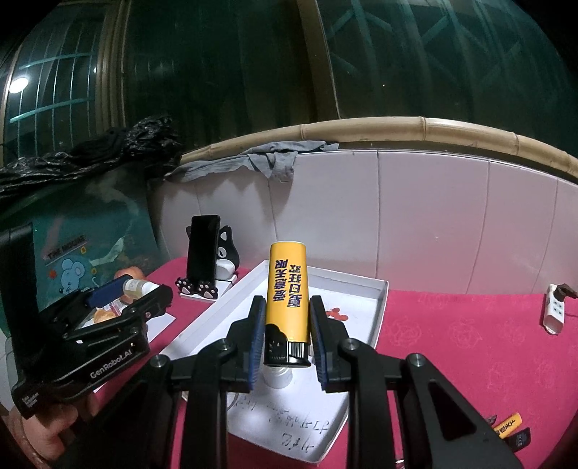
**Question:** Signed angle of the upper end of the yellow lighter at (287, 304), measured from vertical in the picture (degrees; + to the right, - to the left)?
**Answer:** 0

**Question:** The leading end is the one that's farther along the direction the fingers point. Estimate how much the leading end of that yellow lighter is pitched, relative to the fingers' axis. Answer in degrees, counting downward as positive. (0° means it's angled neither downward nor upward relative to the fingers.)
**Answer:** -37

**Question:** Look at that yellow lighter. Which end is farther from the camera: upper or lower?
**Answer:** Upper.

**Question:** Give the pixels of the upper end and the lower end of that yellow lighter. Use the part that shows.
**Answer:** (287, 241) and (287, 367)

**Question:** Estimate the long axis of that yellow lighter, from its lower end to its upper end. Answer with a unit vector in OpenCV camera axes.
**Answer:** x=0.00, y=-0.77, z=0.64

